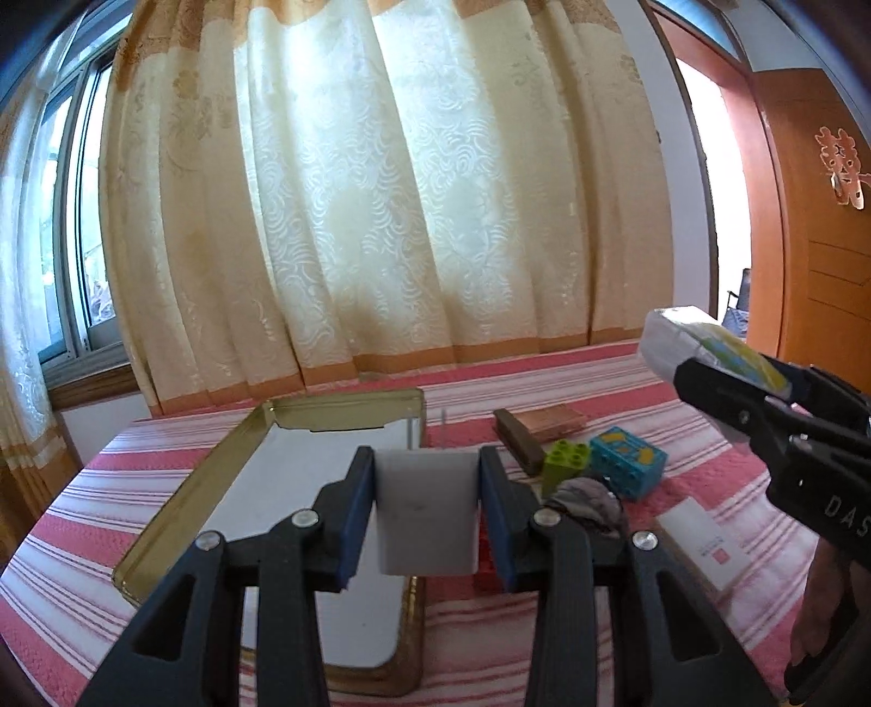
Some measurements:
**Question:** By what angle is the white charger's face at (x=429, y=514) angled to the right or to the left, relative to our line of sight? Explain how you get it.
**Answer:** Normal (right, down, forward): (0.01, -0.10, -0.99)
Result: 0 deg

